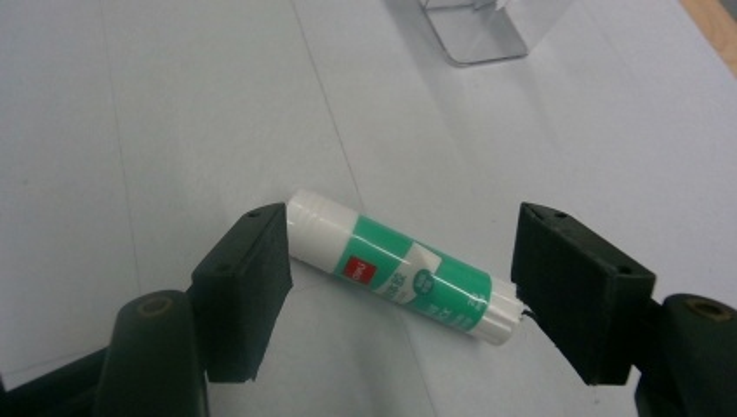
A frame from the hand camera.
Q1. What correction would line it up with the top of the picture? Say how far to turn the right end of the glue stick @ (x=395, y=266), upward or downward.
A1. turn it upward by 26 degrees

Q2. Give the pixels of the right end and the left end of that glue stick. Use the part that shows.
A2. (x=517, y=325) and (x=284, y=212)

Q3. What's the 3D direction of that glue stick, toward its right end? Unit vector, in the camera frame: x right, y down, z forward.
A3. (0.90, 0.44, 0.03)

